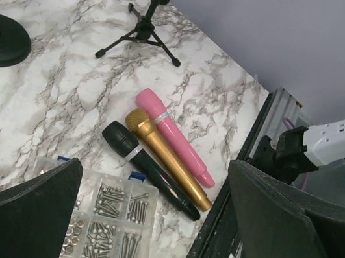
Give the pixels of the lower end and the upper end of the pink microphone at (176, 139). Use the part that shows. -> (210, 187) and (142, 90)
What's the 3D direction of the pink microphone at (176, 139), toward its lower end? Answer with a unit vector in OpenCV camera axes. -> [0.58, 0.82, 0.00]
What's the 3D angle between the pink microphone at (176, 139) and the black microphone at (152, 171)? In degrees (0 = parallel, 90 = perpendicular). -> 10°
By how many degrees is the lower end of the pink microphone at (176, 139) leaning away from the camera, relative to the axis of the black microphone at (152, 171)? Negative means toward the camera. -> -6
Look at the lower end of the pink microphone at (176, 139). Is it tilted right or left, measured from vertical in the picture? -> Right
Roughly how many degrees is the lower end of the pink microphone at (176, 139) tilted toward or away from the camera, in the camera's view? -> Away by 3°
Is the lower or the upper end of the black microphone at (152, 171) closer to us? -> Upper
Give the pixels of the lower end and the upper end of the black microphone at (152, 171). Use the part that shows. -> (198, 218) and (107, 126)
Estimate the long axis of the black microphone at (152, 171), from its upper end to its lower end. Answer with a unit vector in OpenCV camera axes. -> [0.68, 0.72, 0.11]
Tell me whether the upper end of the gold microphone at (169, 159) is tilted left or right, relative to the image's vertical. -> Left
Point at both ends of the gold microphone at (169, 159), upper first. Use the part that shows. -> (131, 112) and (209, 208)
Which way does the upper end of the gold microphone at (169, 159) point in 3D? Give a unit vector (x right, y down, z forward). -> [-0.63, -0.78, -0.04]
